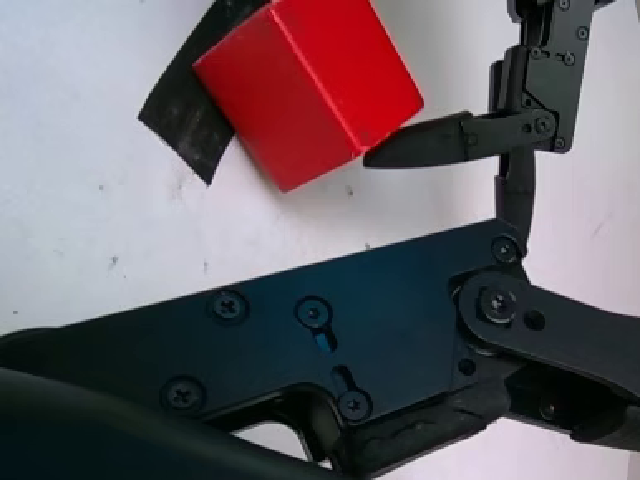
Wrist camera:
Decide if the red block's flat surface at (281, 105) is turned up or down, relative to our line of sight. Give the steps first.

Normal (right, down, forward): [-0.49, 0.56, -0.67]
Result: Down.

